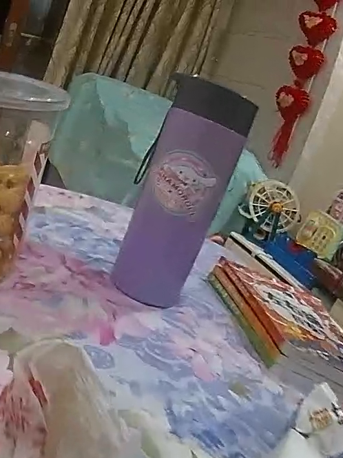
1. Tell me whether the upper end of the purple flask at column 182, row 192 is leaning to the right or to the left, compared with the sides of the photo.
to the right
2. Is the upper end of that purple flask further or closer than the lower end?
closer
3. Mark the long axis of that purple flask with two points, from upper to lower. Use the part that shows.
column 221, row 86 and column 138, row 300
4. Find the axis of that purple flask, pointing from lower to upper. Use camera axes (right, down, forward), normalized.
(0.38, -0.90, -0.22)
